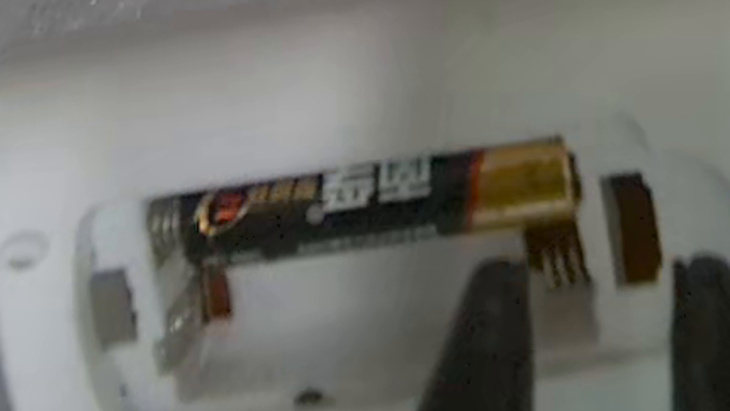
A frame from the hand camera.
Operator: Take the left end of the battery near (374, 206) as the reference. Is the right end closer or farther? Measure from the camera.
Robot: closer
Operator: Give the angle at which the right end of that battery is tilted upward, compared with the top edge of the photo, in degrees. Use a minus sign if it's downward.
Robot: 9
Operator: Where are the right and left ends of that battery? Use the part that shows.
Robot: (579, 173) and (151, 241)
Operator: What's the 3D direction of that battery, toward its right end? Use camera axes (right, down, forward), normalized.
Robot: [0.95, -0.09, -0.30]
